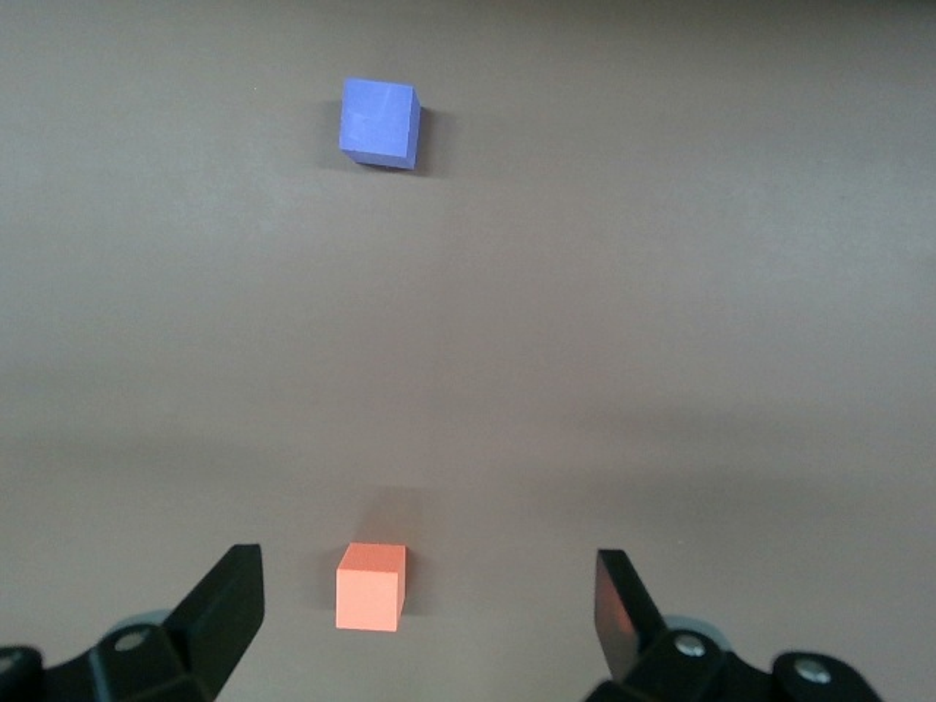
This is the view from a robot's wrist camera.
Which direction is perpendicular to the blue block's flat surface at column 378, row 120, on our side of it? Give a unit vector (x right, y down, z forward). (-0.03, 0.15, -0.99)
